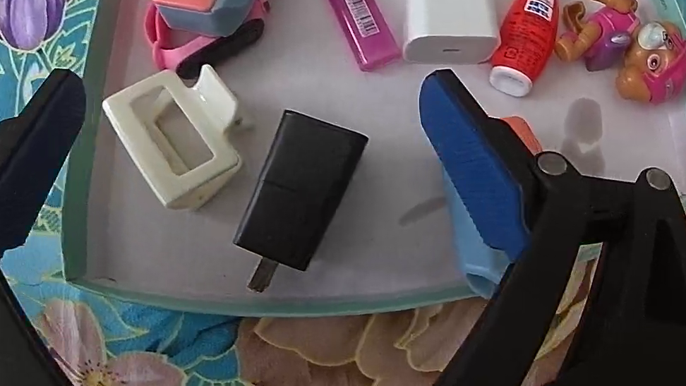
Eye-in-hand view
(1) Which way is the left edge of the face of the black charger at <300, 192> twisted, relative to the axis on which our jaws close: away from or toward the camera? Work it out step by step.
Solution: Normal (right, down, forward): [0.04, 0.05, -1.00]
Line between the fingertips: [0.98, -0.06, 0.21]
Result: away
